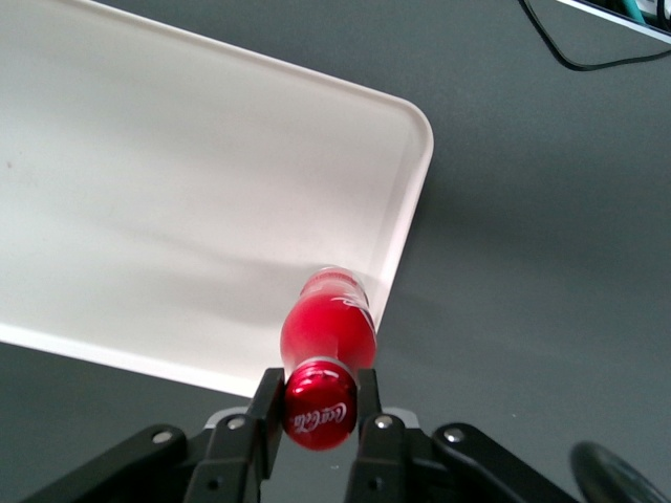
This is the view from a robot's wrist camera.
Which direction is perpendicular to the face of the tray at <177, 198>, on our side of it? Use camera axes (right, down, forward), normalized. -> x=0.06, y=0.17, z=-0.98
